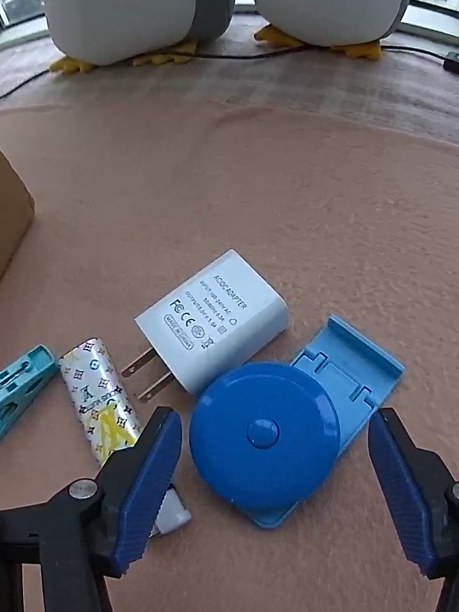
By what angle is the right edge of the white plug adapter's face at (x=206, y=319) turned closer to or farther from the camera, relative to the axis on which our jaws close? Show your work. Normal (right, down, forward): [-0.13, -0.44, -0.89]
Line between the fingertips: [0.99, 0.00, -0.11]
Result: Closer to the camera by 2°
